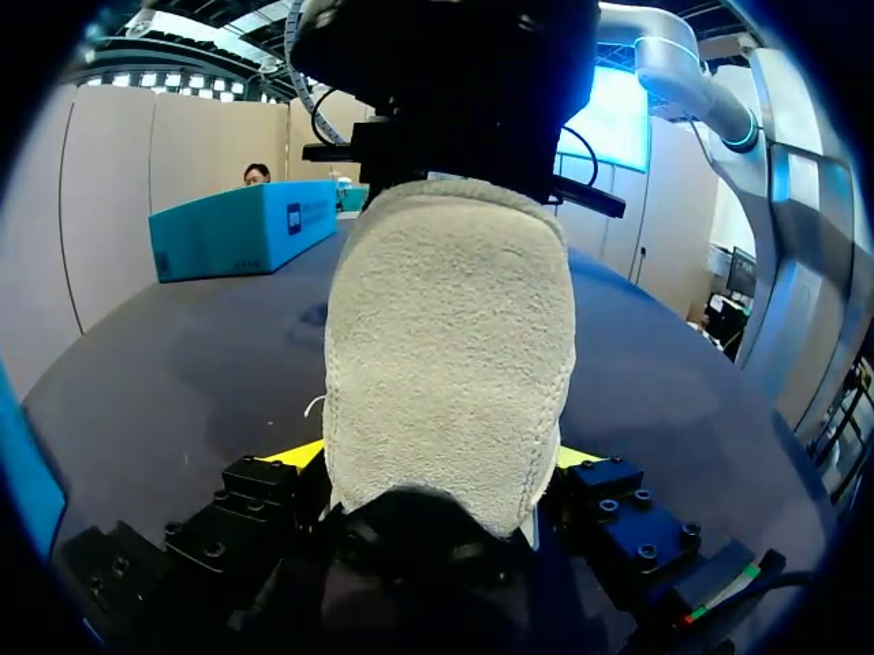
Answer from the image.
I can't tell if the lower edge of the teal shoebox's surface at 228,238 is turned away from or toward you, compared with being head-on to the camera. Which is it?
away
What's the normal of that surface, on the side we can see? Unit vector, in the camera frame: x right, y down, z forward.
(0.04, 0.51, -0.86)
